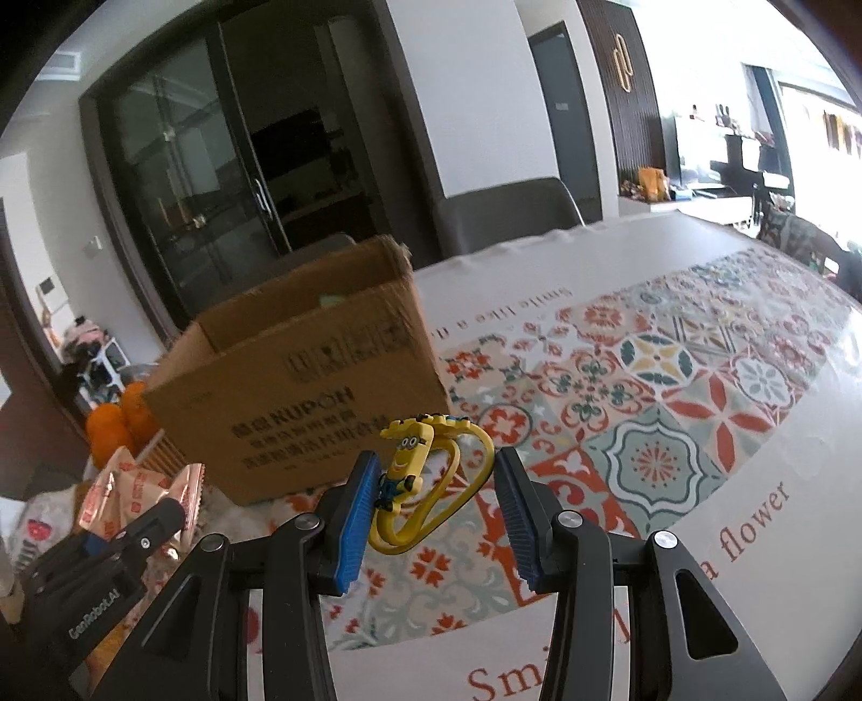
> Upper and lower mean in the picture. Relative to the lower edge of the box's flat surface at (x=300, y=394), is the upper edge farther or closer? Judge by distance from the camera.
Closer.
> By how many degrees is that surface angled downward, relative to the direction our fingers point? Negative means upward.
20
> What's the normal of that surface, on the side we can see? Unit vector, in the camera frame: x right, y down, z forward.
(0.21, 0.51, -0.83)
